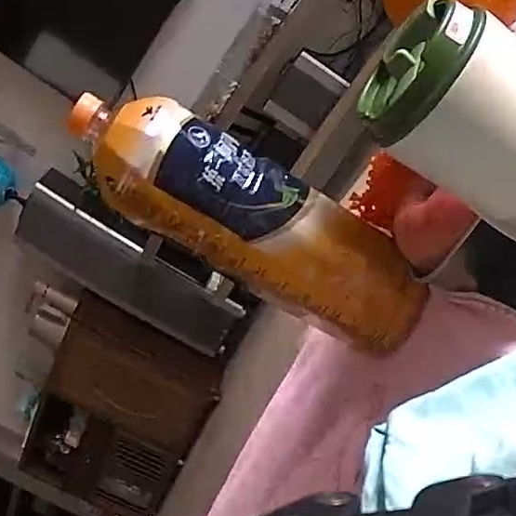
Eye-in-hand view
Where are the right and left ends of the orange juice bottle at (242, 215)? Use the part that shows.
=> (416, 321) and (75, 103)
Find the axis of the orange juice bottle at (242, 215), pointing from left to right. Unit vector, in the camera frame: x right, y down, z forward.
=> x=0.85, y=0.50, z=0.15
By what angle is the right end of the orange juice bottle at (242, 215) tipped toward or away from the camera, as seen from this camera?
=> 6 degrees away.
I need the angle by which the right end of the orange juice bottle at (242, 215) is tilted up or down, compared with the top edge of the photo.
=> 33 degrees down.
